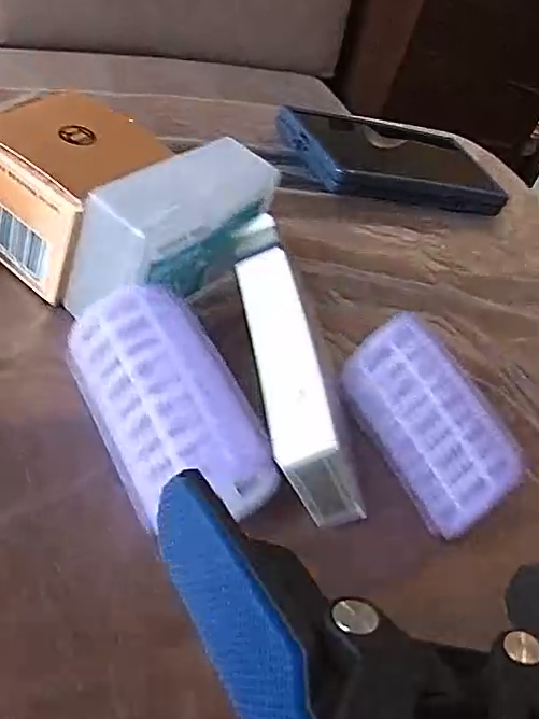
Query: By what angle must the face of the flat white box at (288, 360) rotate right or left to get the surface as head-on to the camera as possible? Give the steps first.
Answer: Normal (right, down, forward): (-0.22, -0.57, -0.79)
Result: Turn it right by 14°
